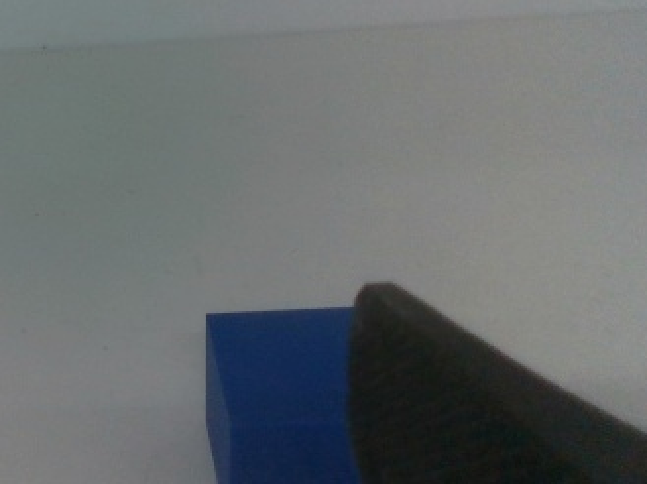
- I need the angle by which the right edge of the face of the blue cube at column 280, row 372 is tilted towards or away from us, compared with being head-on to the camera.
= Away by 4 degrees
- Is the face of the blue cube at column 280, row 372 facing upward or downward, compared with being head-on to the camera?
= Up
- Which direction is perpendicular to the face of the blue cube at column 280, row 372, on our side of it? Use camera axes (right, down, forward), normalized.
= (0.06, -0.80, -0.60)
